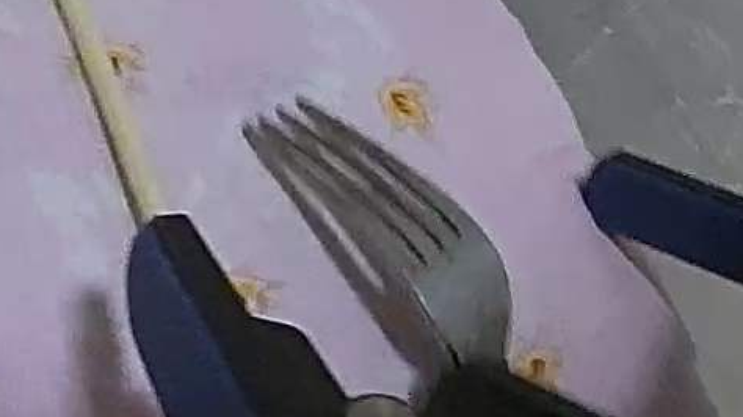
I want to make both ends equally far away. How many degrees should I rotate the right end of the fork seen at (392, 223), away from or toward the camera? 0°
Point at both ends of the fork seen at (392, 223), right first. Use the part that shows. (520, 341) and (261, 106)
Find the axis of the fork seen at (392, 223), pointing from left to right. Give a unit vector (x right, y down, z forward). (0.76, 0.65, -0.03)
